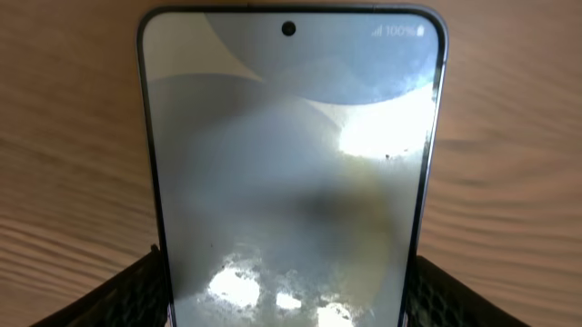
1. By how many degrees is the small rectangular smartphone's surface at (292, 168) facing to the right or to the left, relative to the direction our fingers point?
Left by 2°.
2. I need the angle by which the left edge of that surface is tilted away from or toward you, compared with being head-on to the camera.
Away by 2°.
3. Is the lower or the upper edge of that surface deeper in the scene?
Lower.
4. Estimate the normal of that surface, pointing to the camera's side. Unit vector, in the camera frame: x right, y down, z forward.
[-0.04, 0.31, -0.95]
